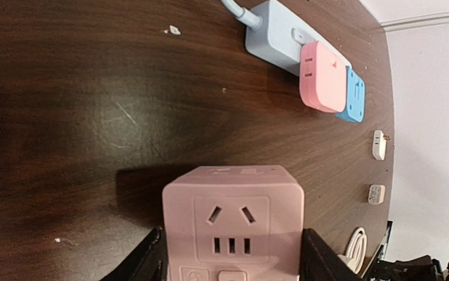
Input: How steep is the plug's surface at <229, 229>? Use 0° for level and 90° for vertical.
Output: 45 degrees
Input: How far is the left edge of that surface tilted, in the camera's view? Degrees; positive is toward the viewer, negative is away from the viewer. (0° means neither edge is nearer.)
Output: -3
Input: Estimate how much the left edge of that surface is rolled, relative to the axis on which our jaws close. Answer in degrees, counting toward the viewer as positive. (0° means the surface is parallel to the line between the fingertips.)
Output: -2
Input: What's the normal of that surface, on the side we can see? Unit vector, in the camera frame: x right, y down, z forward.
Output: [-0.08, -0.04, -1.00]
